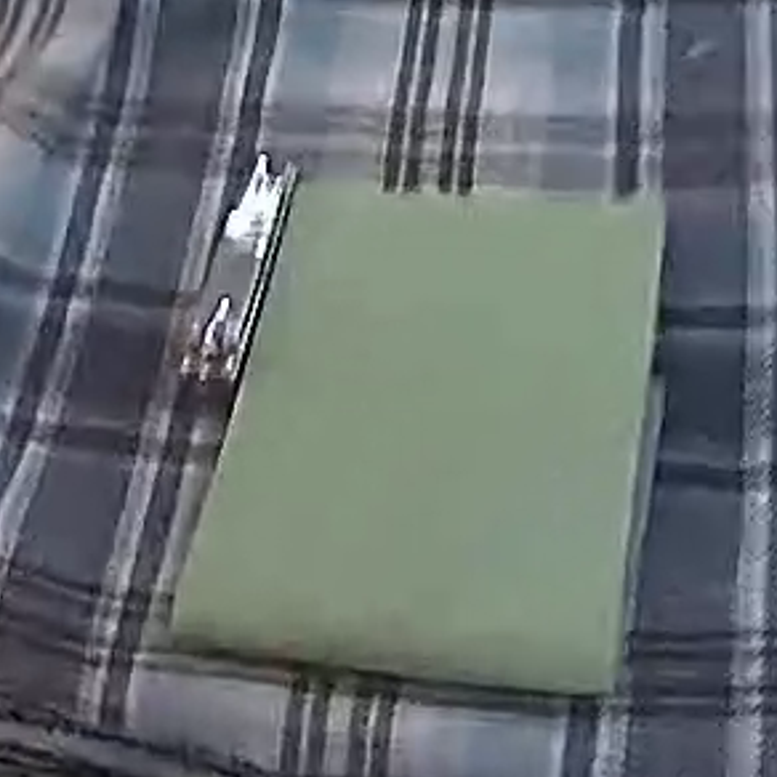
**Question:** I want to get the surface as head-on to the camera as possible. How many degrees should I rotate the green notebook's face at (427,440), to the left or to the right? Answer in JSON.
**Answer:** {"turn": "right", "degrees": 8}

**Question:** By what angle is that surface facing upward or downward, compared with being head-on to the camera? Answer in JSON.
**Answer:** {"direction": "up", "degrees": 25}

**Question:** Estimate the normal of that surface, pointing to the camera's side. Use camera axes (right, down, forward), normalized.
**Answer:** (-0.15, -0.45, -0.88)

